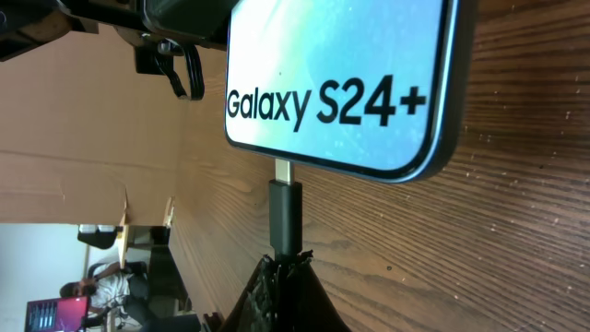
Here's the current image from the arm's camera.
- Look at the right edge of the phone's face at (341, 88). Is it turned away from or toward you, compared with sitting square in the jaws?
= Toward.
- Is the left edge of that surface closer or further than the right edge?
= Further.
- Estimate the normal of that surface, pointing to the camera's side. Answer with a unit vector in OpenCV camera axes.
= [-0.77, 0.01, -0.64]
